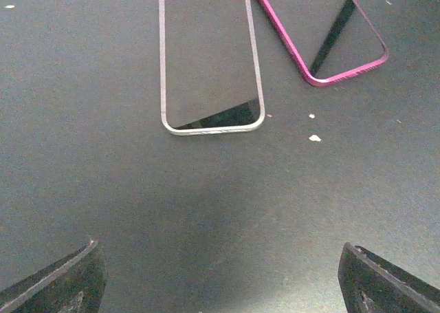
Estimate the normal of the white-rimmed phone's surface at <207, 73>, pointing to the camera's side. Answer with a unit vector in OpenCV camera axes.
[0.02, -0.35, -0.94]

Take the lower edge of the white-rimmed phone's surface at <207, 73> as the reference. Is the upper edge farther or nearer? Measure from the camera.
farther

